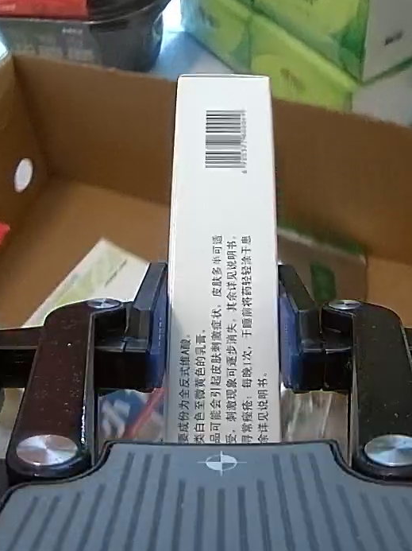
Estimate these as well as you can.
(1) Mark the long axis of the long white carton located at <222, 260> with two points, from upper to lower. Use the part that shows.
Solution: <222, 74> and <222, 443>
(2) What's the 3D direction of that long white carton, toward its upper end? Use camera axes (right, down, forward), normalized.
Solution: [0.01, -0.95, 0.31]
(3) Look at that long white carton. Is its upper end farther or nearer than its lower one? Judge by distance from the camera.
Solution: farther
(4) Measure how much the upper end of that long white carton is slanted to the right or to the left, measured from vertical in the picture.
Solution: 0°
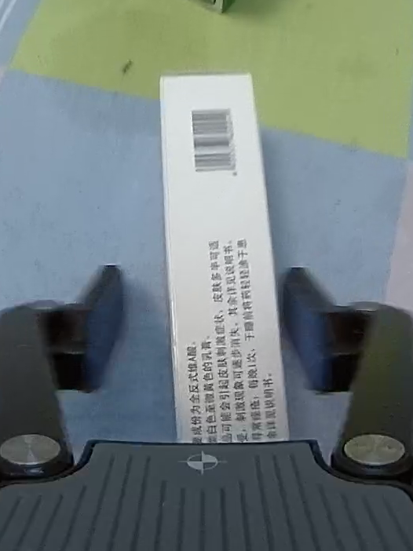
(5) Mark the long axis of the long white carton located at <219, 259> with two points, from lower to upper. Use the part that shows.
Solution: <233, 444> and <205, 73>
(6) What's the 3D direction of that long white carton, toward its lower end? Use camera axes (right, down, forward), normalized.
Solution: [0.07, 0.98, -0.19]
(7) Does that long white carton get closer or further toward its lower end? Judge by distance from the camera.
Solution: closer
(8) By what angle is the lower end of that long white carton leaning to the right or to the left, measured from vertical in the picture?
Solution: 4° to the right
